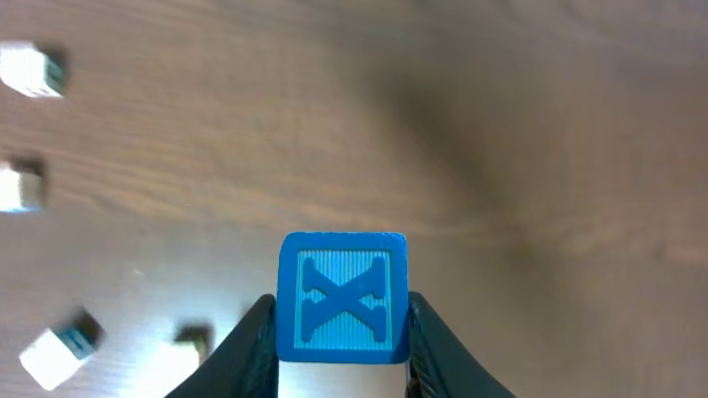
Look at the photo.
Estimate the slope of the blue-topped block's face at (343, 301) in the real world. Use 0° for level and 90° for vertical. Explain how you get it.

Normal (right, down, forward): (0.04, -0.31, -0.95)
Up: (0.15, -0.11, -0.98)
Result: 13 degrees

